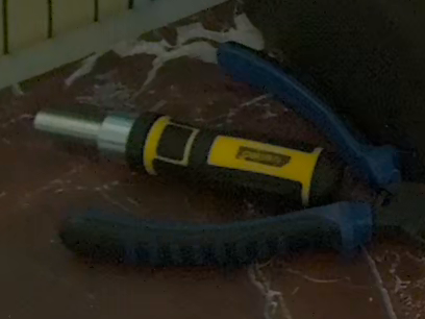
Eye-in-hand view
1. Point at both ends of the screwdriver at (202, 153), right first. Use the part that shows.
(339, 185) and (35, 115)
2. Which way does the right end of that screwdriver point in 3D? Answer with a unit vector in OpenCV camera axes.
[0.89, 0.23, -0.38]
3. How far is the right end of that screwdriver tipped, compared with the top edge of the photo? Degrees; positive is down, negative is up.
13
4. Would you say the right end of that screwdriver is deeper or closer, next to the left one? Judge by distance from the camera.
closer
